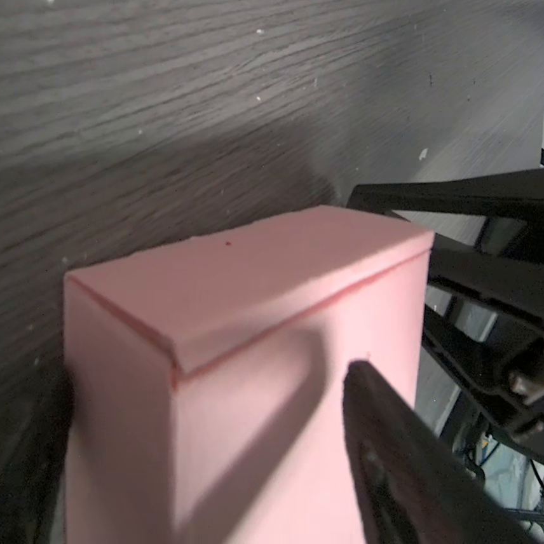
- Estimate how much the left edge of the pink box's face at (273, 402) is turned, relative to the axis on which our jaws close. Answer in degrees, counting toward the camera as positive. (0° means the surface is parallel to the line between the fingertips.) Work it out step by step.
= Normal (right, down, forward): (0.76, 0.28, -0.58)
Line between the fingertips: (0.99, -0.03, 0.16)
Result: 40
